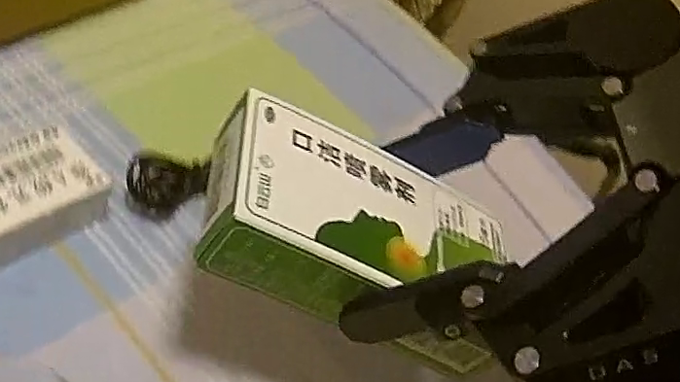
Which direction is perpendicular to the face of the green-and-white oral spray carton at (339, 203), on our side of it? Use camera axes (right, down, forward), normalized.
(0.54, -0.53, -0.66)
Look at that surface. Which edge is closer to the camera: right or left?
the left edge
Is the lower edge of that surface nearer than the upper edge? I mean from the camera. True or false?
true
